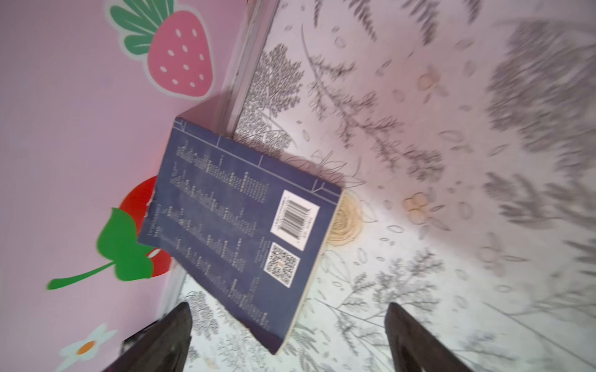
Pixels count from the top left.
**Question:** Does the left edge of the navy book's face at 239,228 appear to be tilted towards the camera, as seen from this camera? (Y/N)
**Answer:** N

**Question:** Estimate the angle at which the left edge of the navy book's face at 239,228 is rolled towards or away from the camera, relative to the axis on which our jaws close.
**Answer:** Away by 28 degrees.

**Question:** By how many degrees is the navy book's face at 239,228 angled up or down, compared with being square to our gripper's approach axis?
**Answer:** Up by 23 degrees.

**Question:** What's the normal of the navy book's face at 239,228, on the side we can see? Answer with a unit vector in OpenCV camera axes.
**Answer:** [-0.42, 0.01, -0.91]

